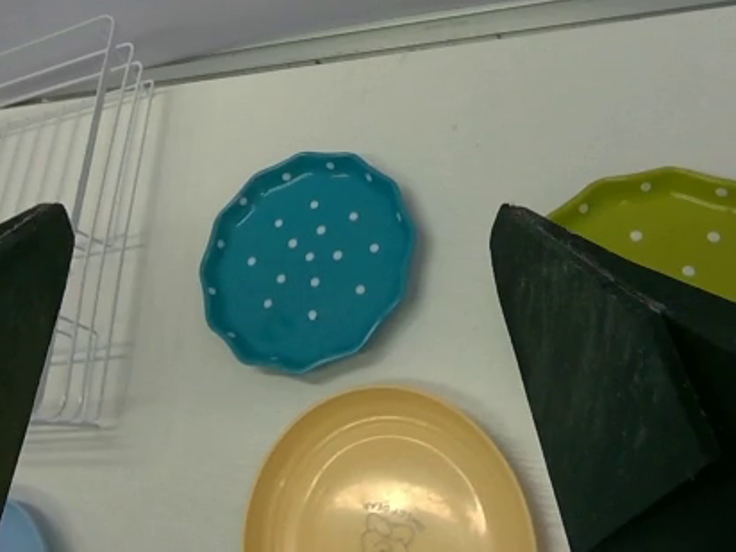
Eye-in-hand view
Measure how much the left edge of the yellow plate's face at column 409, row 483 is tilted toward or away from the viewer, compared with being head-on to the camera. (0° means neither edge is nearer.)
17° away
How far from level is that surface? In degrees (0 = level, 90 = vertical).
3°
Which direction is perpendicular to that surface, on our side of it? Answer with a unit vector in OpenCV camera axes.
(-0.34, -0.30, -0.89)
